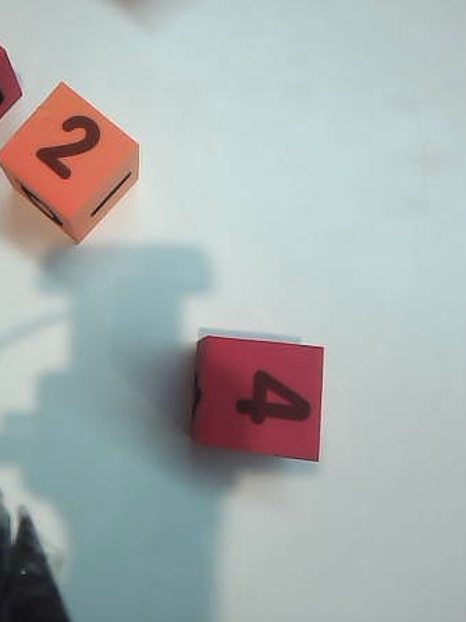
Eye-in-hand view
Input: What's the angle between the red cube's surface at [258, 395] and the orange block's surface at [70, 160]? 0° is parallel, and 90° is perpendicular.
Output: 2 deg
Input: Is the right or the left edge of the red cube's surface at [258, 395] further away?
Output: Right
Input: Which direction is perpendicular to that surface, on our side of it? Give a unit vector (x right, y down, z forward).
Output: (0.16, -0.13, -0.98)
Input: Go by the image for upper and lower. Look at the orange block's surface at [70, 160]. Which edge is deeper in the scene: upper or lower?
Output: Upper
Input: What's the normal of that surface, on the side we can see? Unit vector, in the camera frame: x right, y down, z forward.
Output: (0.15, -0.10, -0.98)
